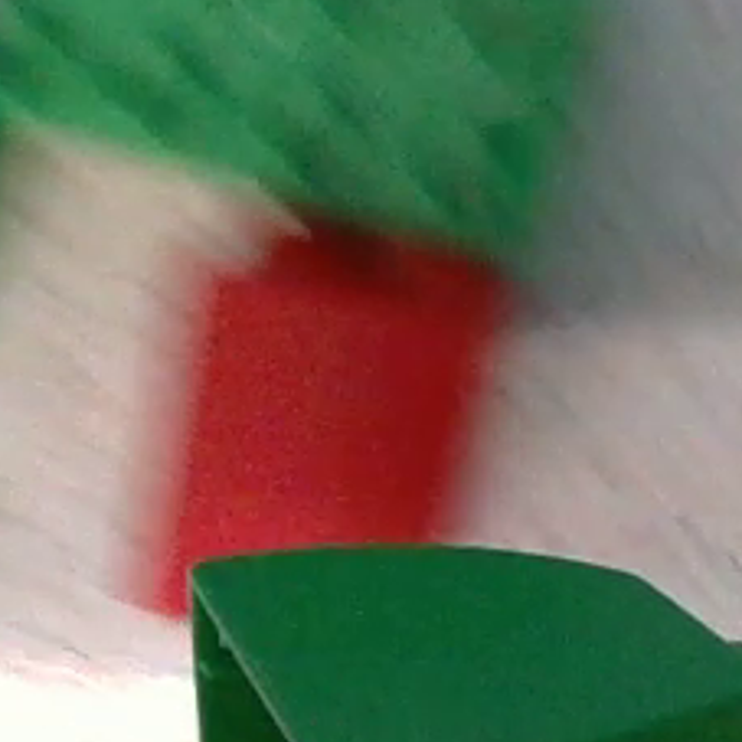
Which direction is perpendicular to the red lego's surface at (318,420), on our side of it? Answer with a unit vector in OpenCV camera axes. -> [-0.20, 0.20, -0.96]
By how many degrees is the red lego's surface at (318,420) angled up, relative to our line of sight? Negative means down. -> -14
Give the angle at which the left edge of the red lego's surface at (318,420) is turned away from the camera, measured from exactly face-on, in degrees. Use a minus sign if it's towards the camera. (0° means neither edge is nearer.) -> 14
